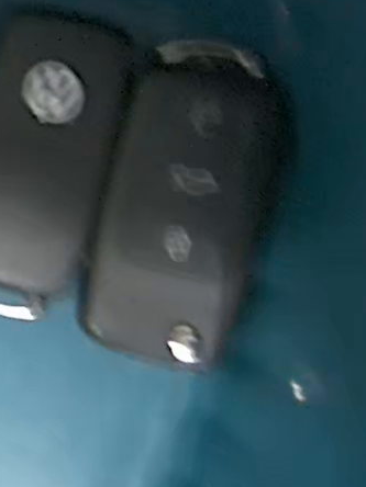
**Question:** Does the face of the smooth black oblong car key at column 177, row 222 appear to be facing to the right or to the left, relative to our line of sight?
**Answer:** right

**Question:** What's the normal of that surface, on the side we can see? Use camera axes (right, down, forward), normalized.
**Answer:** x=0.22, y=0.13, z=-0.97

